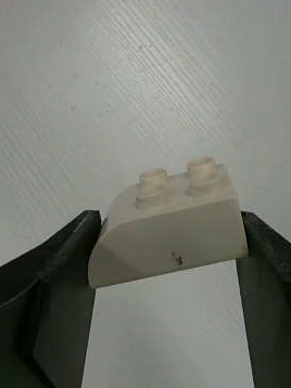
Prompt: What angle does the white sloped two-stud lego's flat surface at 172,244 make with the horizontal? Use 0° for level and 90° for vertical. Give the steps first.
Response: Normal (right, down, forward): x=-0.08, y=0.30, z=-0.95
Up: x=0.05, y=-0.10, z=-0.99
Result: 25 deg

